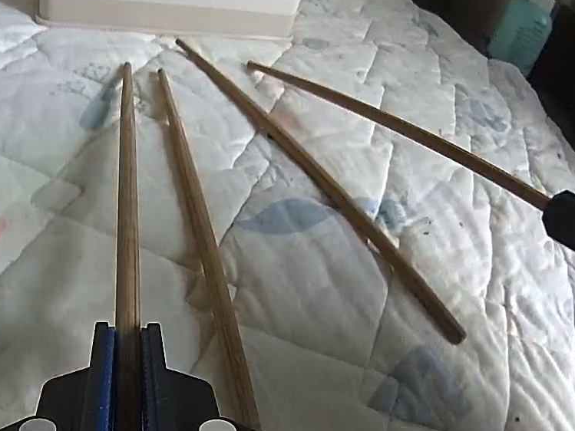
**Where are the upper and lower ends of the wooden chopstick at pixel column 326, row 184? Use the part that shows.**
column 175, row 40 and column 460, row 342

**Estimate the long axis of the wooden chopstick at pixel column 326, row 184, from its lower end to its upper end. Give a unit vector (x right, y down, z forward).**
[-0.62, -0.70, 0.35]

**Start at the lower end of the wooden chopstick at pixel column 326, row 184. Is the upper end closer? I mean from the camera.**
nope

